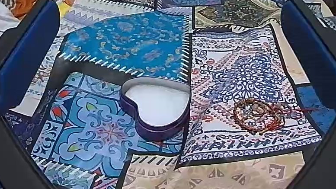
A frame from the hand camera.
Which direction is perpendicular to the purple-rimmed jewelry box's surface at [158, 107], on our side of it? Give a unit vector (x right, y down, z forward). (0.09, -0.75, -0.65)
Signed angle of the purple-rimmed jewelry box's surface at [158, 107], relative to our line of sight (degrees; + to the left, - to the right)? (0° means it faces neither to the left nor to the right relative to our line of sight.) -6
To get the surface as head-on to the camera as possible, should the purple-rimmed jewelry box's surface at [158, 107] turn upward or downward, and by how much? Turn it 46° down.
